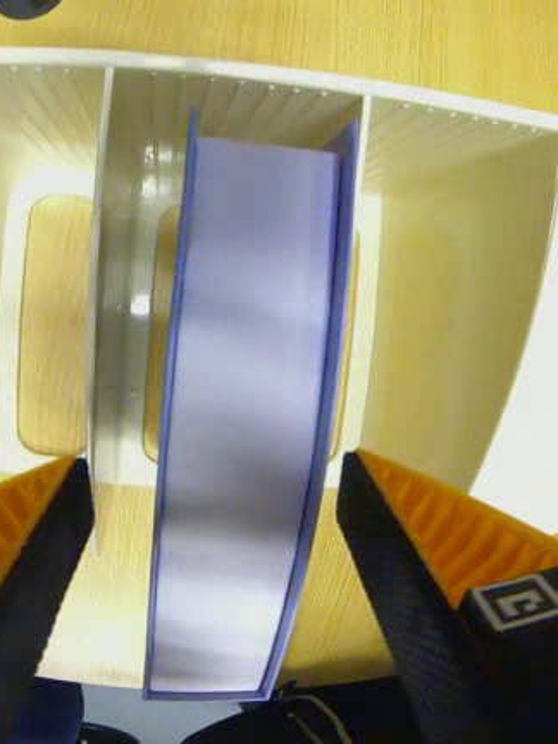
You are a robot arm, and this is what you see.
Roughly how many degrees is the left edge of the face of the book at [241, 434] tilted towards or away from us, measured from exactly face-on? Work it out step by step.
Normal (right, down, forward): (0.20, 0.19, -0.96)
Result: 8 deg towards us.
